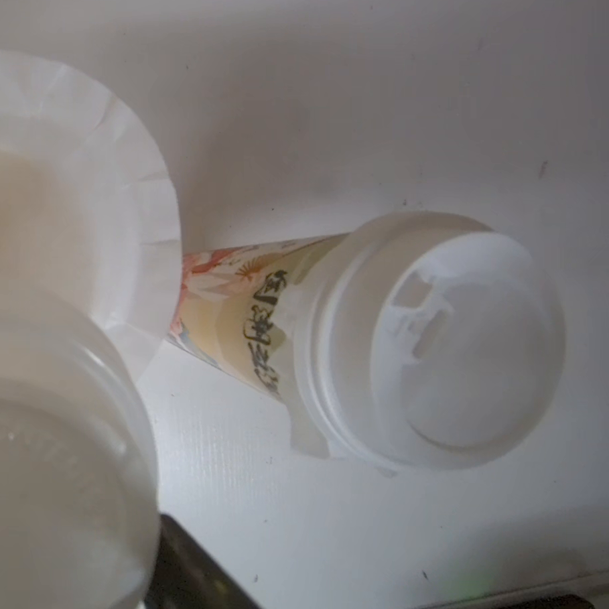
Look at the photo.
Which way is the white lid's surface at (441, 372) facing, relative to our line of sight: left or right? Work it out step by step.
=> Normal (right, down, forward): x=0.63, y=0.21, z=-0.75
Result: right
